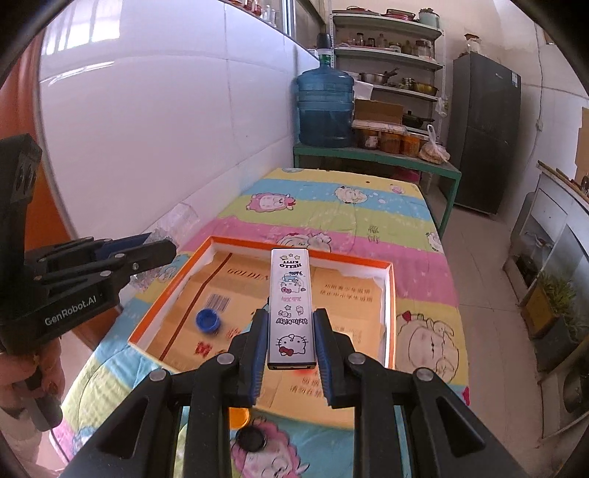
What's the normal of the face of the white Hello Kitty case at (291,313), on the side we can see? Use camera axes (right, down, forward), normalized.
(0.00, -0.70, -0.71)
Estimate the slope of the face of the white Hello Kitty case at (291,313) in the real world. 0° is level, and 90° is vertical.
10°.
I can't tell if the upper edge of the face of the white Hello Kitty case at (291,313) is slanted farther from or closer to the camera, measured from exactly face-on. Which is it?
Farther from the camera.
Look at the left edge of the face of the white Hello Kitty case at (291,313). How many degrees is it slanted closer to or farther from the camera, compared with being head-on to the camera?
0°.
